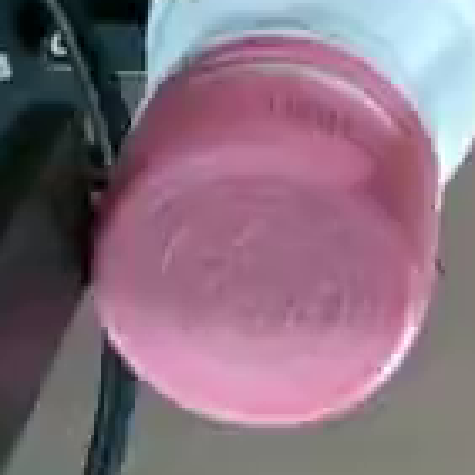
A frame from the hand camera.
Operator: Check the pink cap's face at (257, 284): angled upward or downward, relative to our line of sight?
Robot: Down.
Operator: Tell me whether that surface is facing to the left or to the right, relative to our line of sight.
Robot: Left.
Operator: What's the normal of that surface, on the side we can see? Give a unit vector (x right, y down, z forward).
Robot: [-0.15, 0.44, -0.89]
